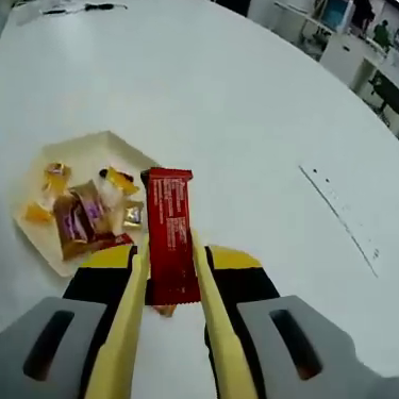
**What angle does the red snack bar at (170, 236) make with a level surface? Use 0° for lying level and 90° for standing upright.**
4 degrees

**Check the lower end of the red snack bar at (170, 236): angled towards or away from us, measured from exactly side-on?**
towards

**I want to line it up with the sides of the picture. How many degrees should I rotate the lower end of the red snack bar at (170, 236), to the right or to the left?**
turn it 4 degrees left

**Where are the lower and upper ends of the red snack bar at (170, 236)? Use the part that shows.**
(175, 305) and (165, 166)

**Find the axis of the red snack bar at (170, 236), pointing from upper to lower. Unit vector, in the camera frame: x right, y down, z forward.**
[0.12, 0.93, -0.35]

